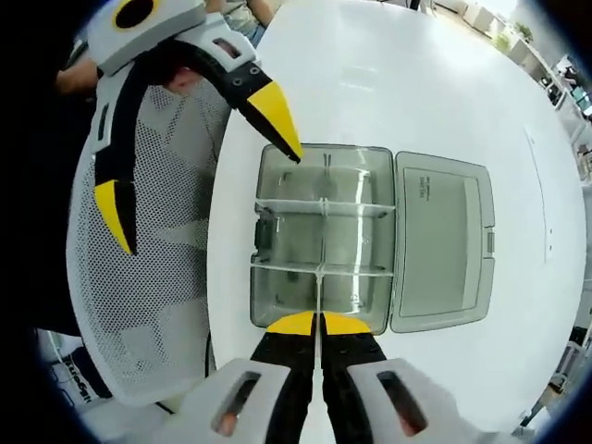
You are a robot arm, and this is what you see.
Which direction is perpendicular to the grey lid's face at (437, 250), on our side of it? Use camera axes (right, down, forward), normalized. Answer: x=-0.19, y=-0.13, z=-0.97
